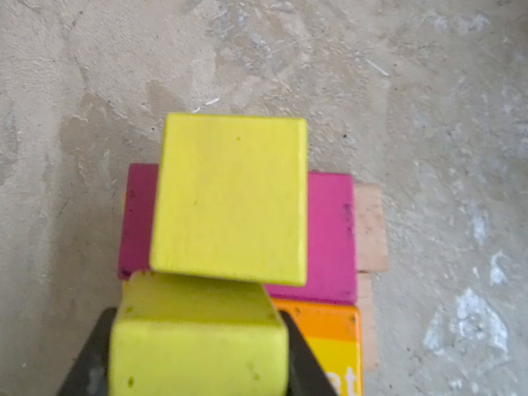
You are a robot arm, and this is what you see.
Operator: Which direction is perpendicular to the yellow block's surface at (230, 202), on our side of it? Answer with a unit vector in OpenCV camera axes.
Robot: (0.01, -0.09, -1.00)
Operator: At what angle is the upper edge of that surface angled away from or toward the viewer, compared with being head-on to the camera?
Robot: Away by 4 deg.
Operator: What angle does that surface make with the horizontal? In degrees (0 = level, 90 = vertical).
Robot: 1 deg.
